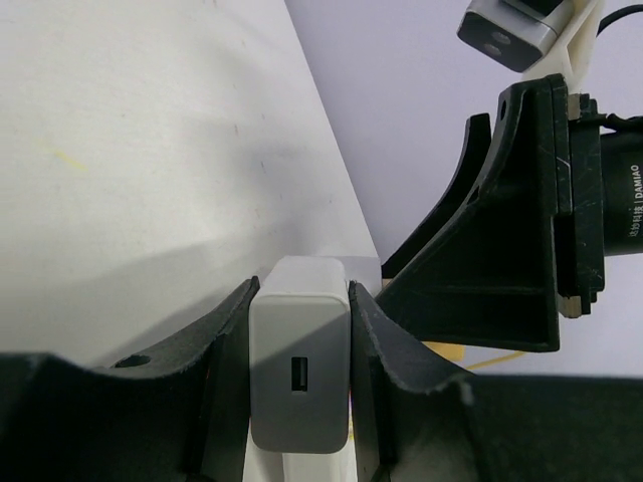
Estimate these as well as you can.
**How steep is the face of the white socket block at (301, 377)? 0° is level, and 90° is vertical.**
70 degrees

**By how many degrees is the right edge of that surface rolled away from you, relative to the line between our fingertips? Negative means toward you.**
1

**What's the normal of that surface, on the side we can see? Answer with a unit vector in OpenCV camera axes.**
x=0.01, y=0.05, z=-1.00

